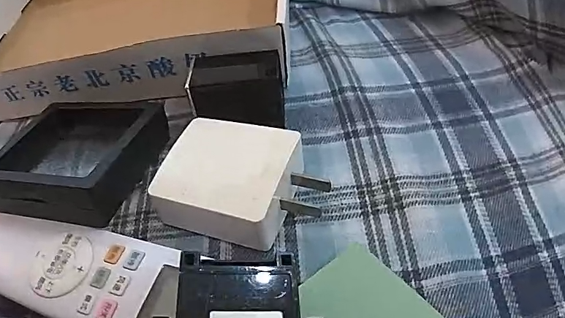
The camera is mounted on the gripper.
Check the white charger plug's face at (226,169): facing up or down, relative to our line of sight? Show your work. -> Normal (right, down, forward): x=-0.10, y=-0.68, z=-0.73
Result: Up
